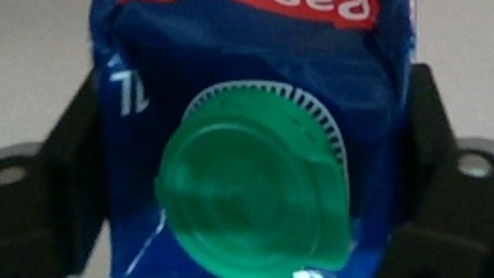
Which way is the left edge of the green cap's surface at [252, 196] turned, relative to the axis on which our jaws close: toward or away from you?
Away from me.
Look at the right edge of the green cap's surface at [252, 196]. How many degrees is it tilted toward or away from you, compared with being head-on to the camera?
15 degrees toward me.
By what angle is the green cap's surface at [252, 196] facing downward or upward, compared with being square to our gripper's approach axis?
2 degrees downward.
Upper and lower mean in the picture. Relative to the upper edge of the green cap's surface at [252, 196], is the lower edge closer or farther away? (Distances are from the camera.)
Farther away.
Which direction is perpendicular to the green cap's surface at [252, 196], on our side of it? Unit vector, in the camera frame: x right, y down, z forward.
x=-0.22, y=0.52, z=-0.83
